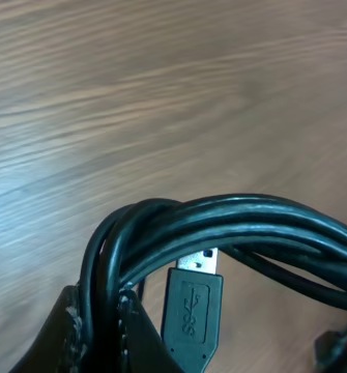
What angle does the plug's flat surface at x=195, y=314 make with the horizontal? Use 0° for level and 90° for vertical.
22°
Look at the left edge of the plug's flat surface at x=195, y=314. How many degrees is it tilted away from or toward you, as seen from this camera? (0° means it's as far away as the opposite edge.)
14° toward
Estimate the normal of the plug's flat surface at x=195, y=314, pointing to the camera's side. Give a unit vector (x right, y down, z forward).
(0.19, -0.17, -0.97)
